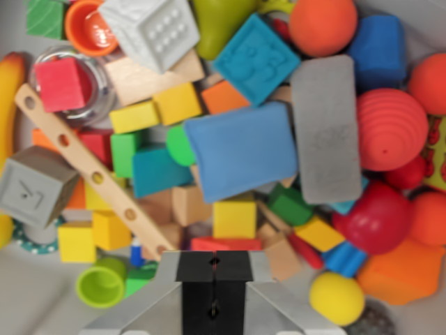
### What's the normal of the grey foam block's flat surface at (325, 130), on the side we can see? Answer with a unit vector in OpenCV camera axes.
[-0.21, 0.17, -0.96]

